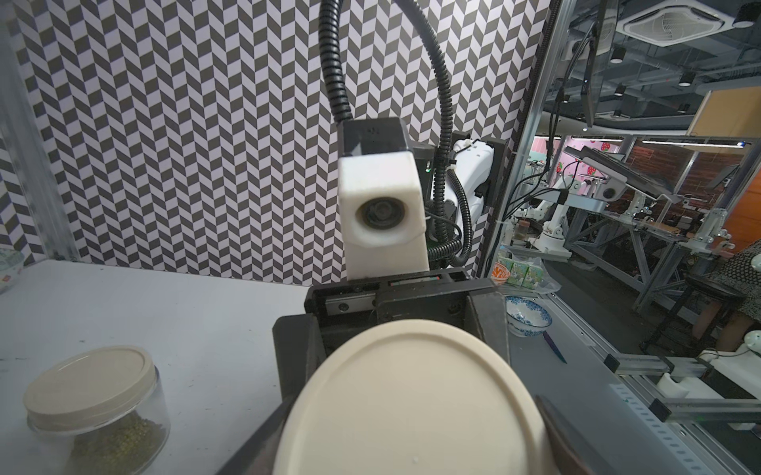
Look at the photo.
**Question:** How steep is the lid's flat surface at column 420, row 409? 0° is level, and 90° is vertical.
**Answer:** 35°

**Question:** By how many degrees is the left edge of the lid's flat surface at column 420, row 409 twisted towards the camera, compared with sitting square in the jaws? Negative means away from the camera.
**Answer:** 3

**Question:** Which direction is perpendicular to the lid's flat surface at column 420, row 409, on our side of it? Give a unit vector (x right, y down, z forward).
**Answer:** [0.00, -0.58, -0.81]

